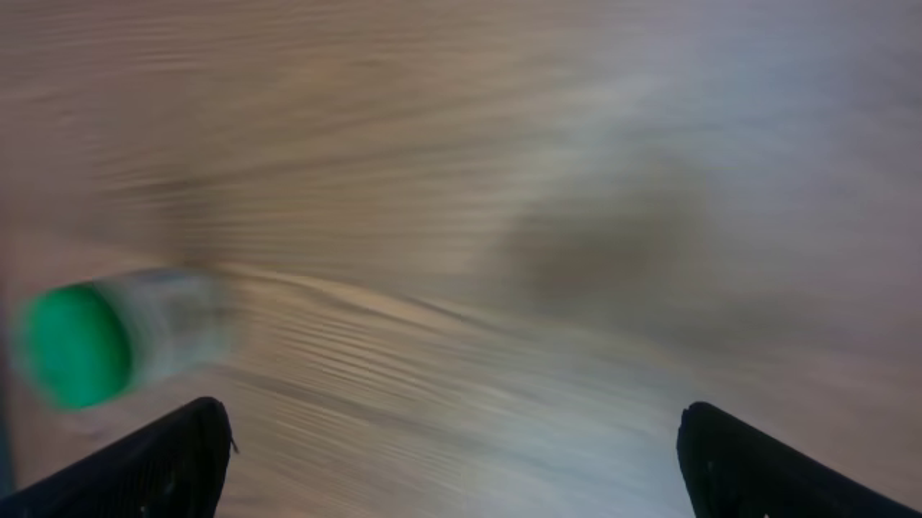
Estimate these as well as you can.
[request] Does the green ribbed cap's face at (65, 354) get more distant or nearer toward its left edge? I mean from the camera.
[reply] More distant
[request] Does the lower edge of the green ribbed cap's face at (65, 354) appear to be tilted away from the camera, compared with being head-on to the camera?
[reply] Yes
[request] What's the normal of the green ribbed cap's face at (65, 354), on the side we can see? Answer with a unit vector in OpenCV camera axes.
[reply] (-0.34, 0.14, -0.93)
